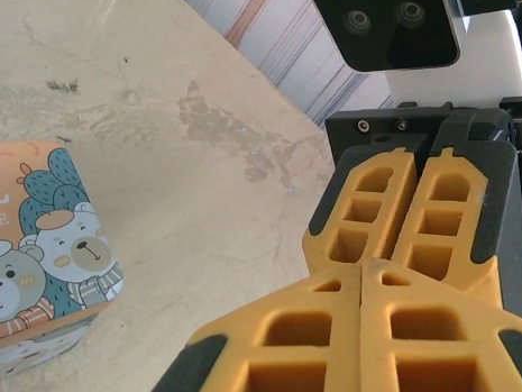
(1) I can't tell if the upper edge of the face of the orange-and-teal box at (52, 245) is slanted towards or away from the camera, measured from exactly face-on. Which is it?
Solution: Away from the camera
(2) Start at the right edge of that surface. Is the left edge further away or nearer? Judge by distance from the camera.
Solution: Nearer
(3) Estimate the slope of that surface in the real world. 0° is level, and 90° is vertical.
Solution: 0°
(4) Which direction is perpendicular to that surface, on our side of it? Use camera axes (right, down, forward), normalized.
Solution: [0.50, -0.60, -0.63]
